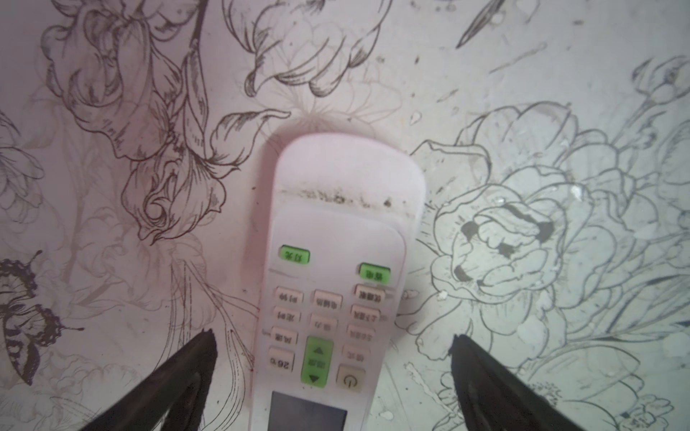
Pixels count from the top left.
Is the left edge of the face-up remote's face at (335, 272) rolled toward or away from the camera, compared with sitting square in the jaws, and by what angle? 7° away
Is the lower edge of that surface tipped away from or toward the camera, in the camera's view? away
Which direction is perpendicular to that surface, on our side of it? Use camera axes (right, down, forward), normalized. (-0.06, 0.25, -0.97)
